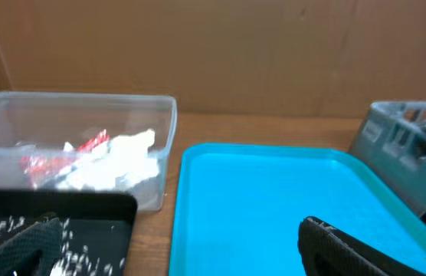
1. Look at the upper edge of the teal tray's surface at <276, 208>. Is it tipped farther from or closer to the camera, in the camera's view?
Farther from the camera
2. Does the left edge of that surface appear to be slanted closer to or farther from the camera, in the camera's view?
Closer to the camera
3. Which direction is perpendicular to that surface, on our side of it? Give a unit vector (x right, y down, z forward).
(0.09, -0.87, -0.48)
